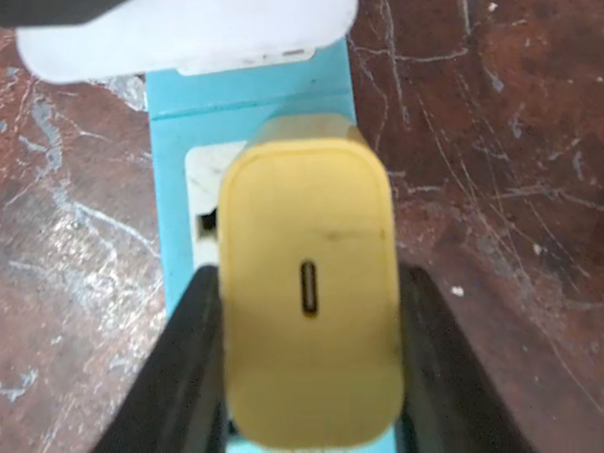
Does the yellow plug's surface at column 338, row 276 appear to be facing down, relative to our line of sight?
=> yes
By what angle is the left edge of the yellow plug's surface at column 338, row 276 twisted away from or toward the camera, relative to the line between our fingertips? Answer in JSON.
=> {"direction": "away", "degrees": 2}
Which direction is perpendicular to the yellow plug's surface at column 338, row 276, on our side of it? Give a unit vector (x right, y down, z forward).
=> [-0.05, 0.23, -0.97]
